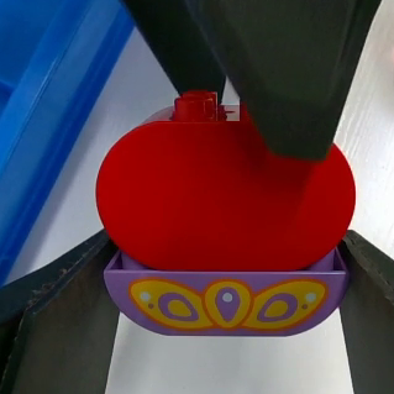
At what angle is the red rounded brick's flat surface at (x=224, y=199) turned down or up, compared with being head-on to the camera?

18° down.

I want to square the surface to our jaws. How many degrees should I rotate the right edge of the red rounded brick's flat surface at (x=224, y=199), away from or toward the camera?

Turn it 2° away from the camera.

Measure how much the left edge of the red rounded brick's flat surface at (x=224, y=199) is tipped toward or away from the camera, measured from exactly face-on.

5° away.

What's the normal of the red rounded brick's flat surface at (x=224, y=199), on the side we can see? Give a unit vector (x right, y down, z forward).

x=-0.13, y=0.30, z=-0.94

